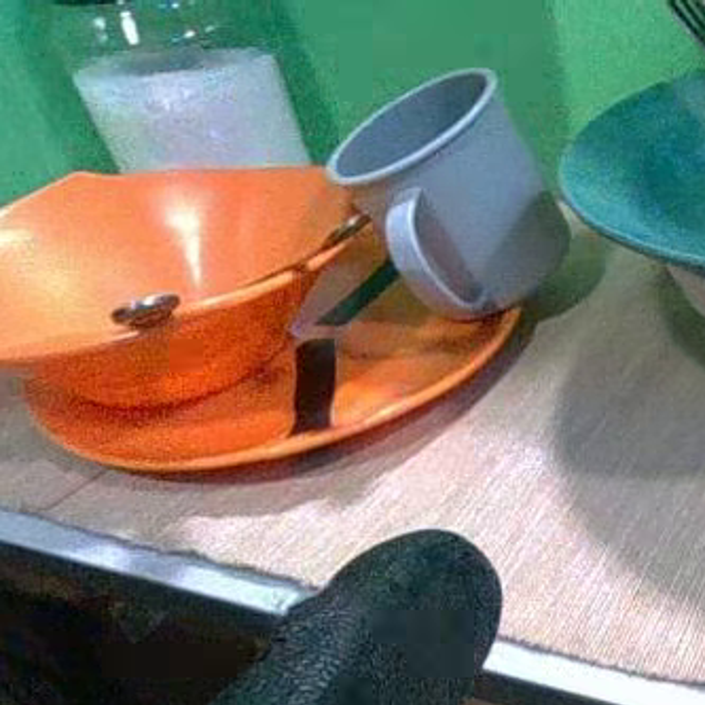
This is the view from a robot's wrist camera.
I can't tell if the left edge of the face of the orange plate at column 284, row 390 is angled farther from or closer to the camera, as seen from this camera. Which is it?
farther
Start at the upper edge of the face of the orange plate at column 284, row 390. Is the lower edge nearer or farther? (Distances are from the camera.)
nearer
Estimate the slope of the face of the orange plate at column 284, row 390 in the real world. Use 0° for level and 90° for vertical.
1°
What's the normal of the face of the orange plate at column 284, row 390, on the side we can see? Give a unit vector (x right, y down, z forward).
(-0.27, -0.85, -0.44)
